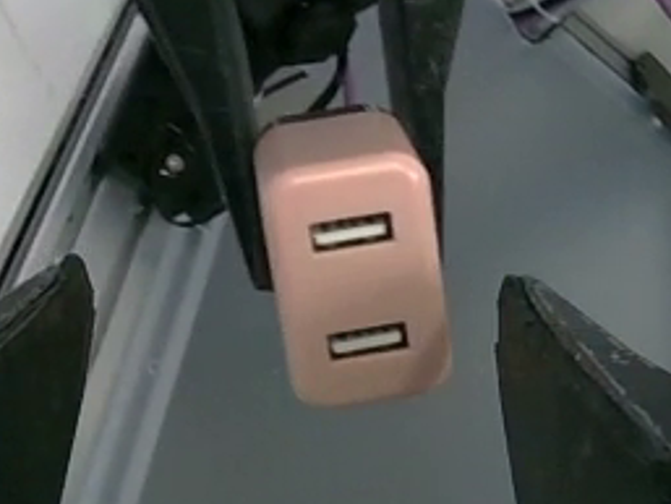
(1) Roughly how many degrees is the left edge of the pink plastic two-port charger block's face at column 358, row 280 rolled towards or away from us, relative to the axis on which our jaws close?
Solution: towards by 4 degrees
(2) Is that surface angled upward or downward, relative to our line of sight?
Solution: down
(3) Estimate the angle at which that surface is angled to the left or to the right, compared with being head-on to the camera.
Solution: right by 5 degrees
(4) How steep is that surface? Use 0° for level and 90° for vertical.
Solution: 53 degrees
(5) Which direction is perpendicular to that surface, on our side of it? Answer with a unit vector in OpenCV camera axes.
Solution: x=0.05, y=0.28, z=-0.96
